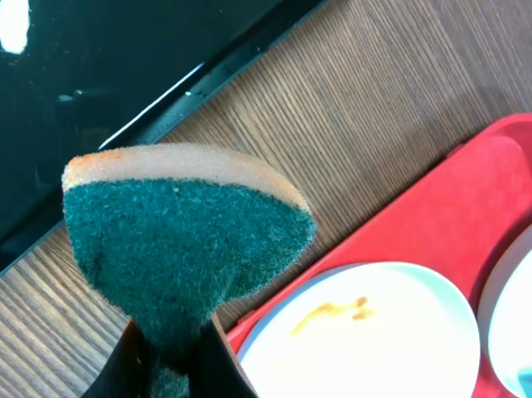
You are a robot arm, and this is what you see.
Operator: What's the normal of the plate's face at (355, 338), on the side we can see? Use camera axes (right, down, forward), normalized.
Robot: [0.43, 0.22, -0.87]
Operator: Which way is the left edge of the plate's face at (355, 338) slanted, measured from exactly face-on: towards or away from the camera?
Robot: towards
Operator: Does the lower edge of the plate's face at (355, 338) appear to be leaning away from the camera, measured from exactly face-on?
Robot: yes
